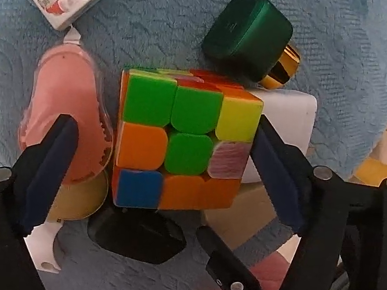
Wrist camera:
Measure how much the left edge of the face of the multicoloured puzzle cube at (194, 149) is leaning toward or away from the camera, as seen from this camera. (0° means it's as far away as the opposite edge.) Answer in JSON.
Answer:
{"direction": "toward", "degrees": 16}
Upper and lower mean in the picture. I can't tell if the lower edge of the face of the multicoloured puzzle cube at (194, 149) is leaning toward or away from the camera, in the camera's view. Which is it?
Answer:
Away.
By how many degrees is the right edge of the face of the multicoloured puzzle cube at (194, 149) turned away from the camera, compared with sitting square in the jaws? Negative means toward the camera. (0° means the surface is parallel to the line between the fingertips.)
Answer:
7
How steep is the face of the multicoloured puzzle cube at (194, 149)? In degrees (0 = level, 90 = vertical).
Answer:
0 degrees.
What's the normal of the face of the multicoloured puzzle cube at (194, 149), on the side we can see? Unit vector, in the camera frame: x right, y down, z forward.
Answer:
x=0.25, y=0.40, z=-0.88
